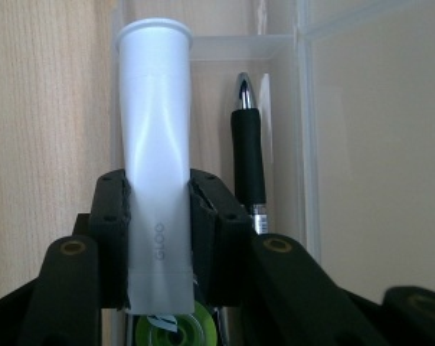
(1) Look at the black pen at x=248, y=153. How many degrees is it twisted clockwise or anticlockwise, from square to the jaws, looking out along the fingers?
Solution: Anticlockwise by 4°.
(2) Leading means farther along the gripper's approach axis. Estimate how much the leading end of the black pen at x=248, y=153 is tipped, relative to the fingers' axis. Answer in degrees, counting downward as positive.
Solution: -70
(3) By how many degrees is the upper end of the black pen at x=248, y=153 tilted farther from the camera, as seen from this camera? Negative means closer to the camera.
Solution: 4
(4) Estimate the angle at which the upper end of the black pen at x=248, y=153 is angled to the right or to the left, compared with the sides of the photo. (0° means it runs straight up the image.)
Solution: Left by 4°.
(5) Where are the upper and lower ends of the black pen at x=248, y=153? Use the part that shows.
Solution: x=242, y=72 and x=254, y=233
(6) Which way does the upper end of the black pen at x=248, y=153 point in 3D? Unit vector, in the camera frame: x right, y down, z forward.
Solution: x=-0.07, y=-1.00, z=0.02
